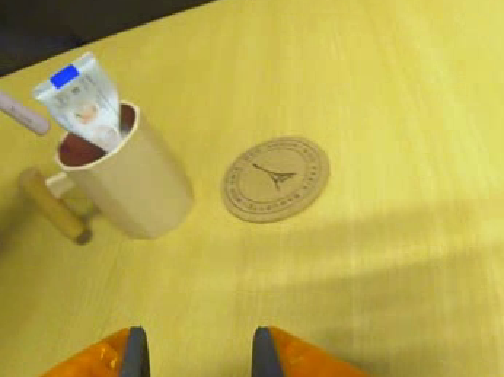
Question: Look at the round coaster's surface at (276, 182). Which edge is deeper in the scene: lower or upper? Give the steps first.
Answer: Normal (right, down, forward): x=-0.36, y=-0.62, z=-0.70
Result: the upper edge

